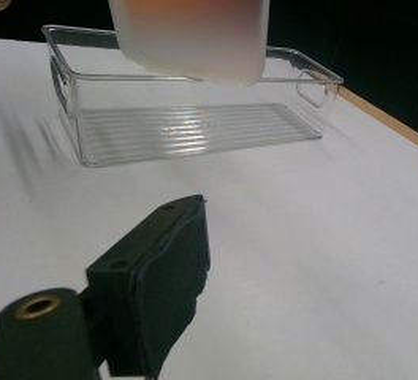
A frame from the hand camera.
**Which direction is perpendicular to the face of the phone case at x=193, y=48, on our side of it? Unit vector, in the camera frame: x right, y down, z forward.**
[-0.36, 0.63, -0.69]

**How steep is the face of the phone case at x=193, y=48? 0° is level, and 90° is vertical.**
84°

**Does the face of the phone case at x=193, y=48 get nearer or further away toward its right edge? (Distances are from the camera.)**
nearer

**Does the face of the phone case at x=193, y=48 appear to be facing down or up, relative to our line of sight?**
down

